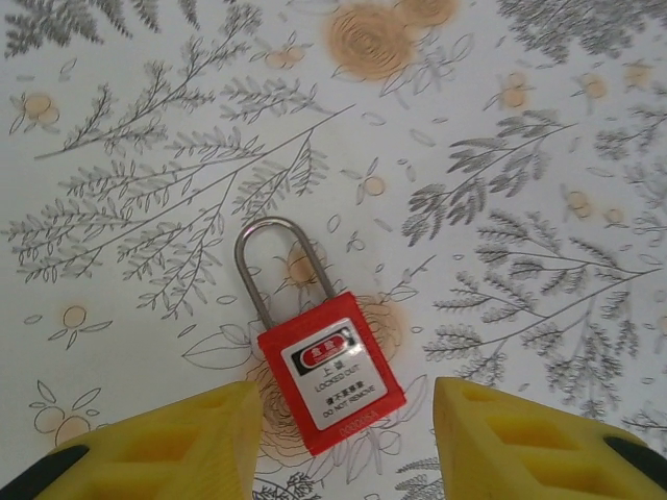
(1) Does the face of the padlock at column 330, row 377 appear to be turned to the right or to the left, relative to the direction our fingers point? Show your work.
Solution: Normal (right, down, forward): [0.11, -0.24, -0.96]
Fingers: [0.01, -0.43, 0.90]
Result: to the right
